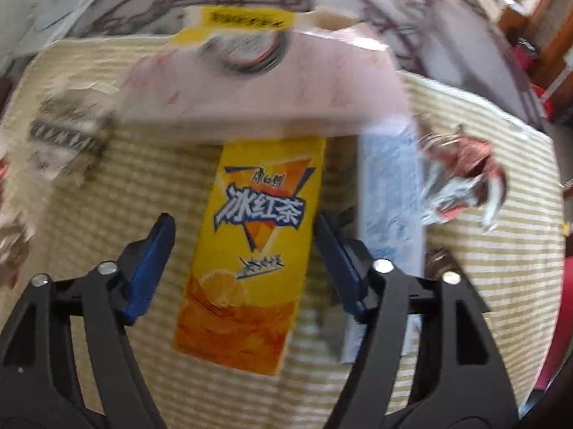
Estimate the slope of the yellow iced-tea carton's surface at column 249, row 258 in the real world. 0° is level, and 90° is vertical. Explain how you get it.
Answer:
Normal (right, down, forward): (0.00, -0.16, -0.99)
Up: (0.06, -0.18, -0.98)
Result: 3 deg.
